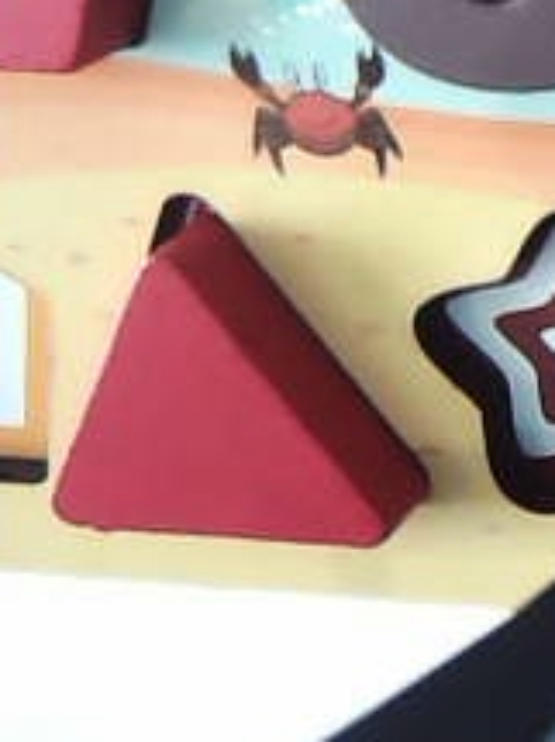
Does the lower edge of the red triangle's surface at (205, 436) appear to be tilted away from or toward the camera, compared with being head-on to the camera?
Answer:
away
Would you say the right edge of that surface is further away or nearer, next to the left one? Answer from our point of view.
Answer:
nearer
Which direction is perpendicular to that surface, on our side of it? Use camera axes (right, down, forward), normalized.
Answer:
(-0.51, 0.46, -0.73)
